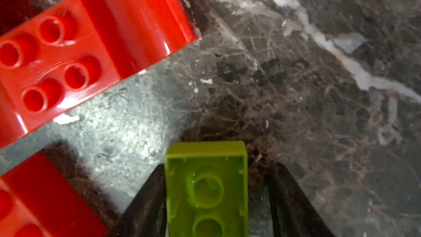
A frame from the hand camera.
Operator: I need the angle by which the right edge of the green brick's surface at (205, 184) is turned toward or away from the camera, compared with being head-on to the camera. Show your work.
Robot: Normal (right, down, forward): [-0.04, 0.19, -0.98]
Result: toward the camera by 4°
